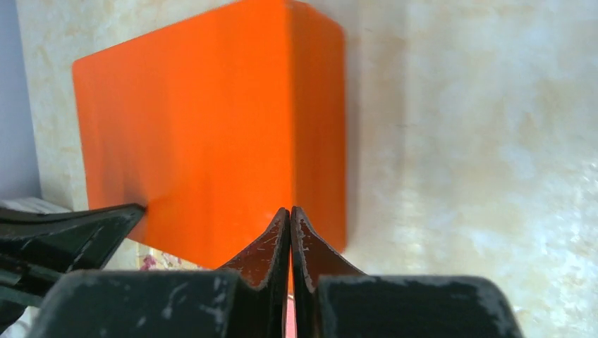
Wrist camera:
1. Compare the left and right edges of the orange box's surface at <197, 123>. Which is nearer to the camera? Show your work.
Normal (right, down, forward): (-0.57, 0.13, -0.81)
Result: Right.
